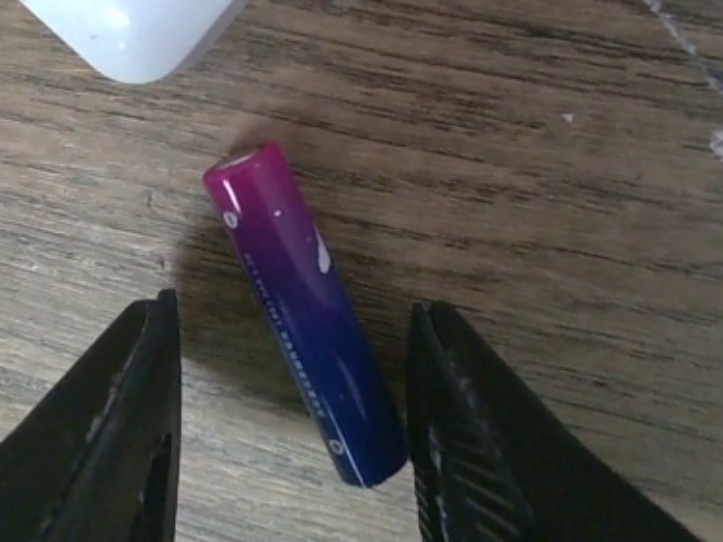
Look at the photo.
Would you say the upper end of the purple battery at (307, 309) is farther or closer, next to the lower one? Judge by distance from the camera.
Closer

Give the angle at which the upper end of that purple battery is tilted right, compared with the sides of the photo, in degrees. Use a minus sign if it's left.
-24

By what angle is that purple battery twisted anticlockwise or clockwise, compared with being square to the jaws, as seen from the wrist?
Anticlockwise by 25°

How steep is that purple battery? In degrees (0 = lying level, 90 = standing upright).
1°

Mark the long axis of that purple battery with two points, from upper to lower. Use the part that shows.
(239, 155) and (384, 480)

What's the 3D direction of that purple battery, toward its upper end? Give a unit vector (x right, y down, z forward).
x=-0.38, y=-0.87, z=-0.32

